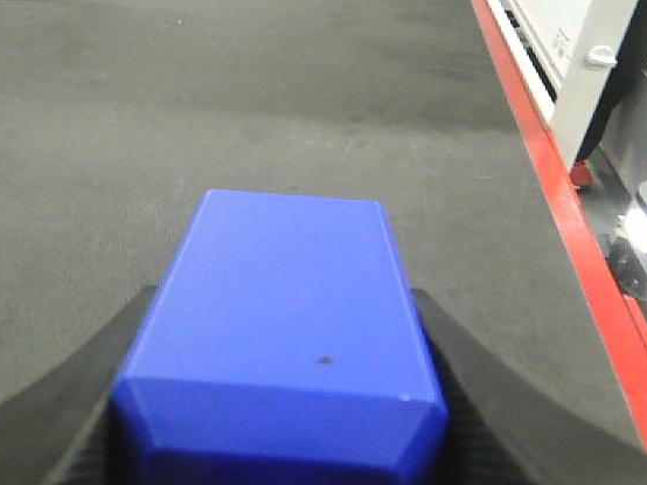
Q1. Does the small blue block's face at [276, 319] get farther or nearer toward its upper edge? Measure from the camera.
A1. Farther

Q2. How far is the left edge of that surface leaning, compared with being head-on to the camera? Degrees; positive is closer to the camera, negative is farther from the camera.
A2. 3

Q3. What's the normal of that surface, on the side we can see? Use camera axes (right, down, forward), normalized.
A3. (0.07, -0.87, -0.49)

